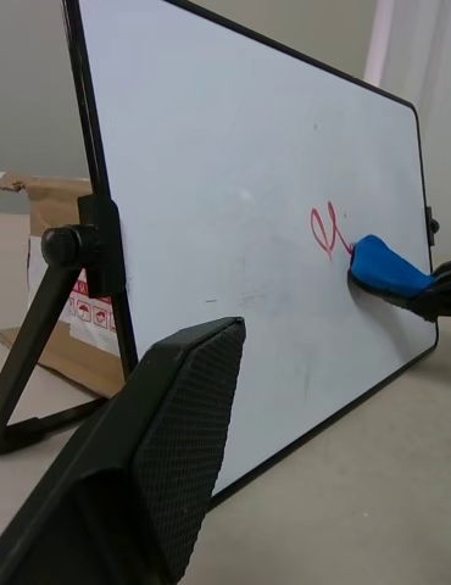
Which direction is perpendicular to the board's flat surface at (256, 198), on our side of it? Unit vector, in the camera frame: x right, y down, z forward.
(0.68, -0.01, -0.73)
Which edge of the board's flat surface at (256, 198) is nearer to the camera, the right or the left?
Left
